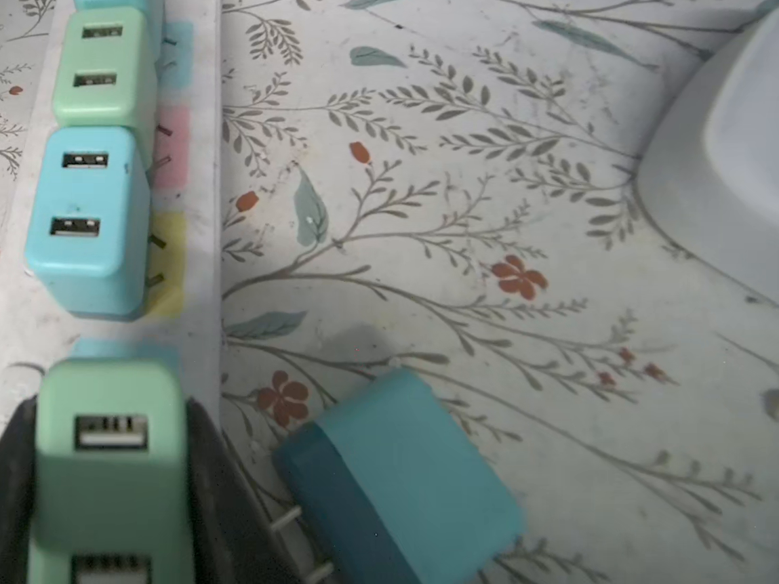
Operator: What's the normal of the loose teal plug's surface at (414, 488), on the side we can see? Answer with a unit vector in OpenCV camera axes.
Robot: (0.35, -0.29, -0.89)
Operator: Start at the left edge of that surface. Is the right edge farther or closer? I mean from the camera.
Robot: farther
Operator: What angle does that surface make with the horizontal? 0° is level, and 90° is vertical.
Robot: 3°
